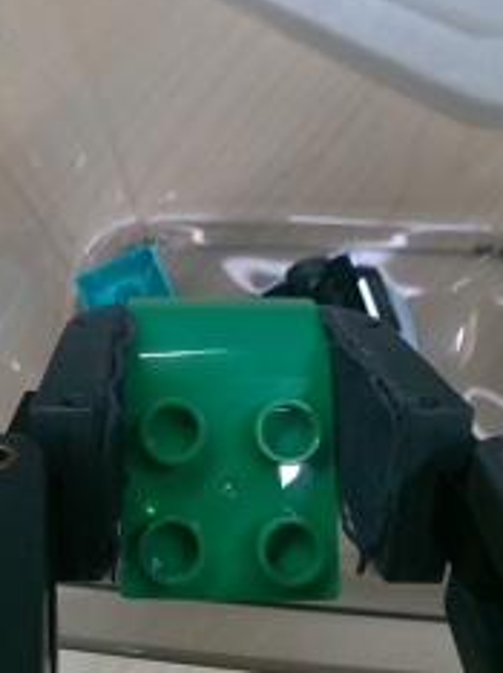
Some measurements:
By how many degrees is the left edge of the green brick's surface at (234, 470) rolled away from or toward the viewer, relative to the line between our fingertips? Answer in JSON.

{"direction": "none", "degrees": 0}

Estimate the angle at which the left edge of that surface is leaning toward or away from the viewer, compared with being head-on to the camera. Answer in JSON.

{"direction": "toward", "degrees": 5}

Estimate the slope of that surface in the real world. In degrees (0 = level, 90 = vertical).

11 deg

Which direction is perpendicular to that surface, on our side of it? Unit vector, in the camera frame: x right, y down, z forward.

(0.12, -0.15, -0.98)

